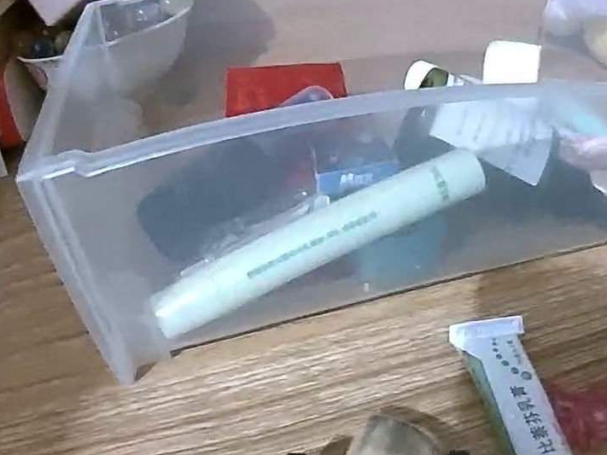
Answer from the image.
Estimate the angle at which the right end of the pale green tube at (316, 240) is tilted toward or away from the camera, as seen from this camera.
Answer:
toward by 1 degree
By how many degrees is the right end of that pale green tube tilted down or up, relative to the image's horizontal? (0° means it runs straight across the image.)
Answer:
up by 26 degrees
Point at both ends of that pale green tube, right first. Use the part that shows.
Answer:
(482, 165) and (155, 323)
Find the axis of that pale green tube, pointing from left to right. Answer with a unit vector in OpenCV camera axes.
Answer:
[0.90, -0.44, -0.03]
